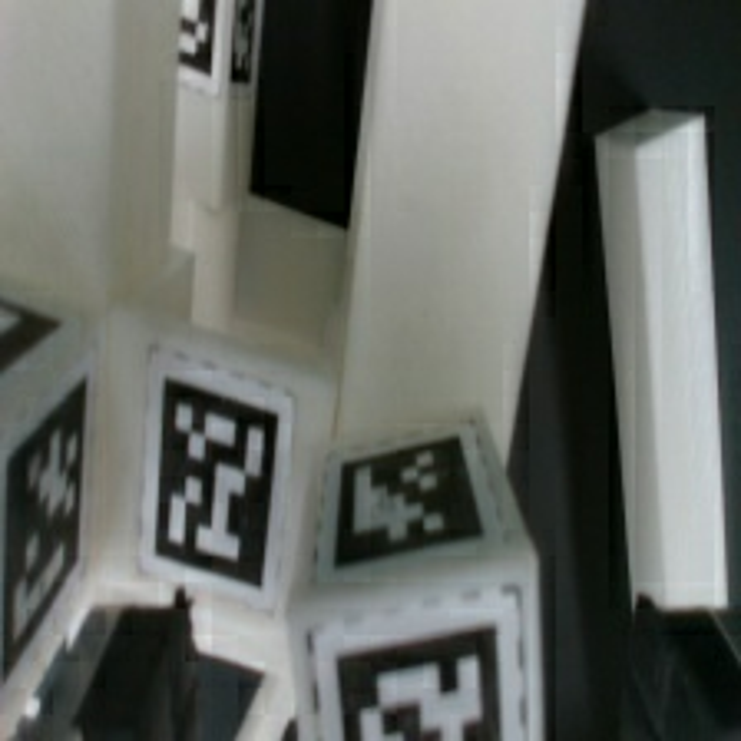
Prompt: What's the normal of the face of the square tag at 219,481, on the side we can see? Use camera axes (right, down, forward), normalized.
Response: [0.01, 0.27, -0.96]

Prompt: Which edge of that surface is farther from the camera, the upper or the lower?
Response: lower

